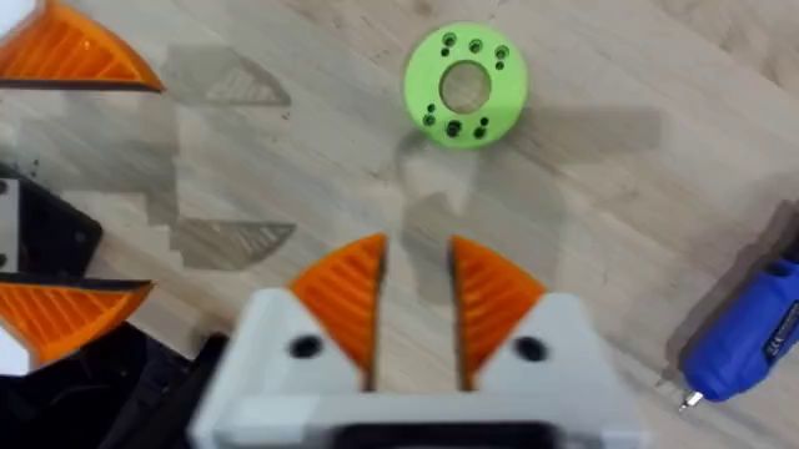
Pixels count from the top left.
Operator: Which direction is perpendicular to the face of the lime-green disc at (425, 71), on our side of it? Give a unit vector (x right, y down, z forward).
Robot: [-0.11, 0.26, -0.96]
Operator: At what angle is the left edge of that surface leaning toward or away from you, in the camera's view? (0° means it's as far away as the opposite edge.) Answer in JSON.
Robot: {"direction": "away", "degrees": 3}
